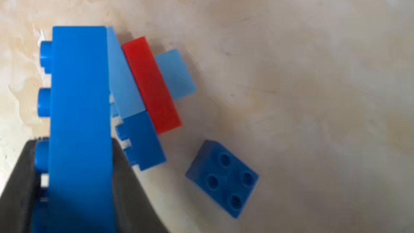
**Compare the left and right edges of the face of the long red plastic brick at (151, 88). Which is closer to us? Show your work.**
Normal (right, down, forward): x=0.36, y=-0.04, z=-0.93
Result: Left.

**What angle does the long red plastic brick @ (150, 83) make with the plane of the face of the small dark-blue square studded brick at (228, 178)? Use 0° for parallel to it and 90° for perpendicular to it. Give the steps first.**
Ends: lower (170, 130); upper (132, 40)
Axis, upper to lower (right, down, forward): x=0.38, y=0.92, z=0.10
Other normal: x=0.32, y=-0.10, z=-0.94
Result: 4°.

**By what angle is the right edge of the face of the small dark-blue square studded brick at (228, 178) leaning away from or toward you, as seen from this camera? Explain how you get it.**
Normal (right, down, forward): x=0.32, y=-0.10, z=-0.94
Result: Away by 21°.

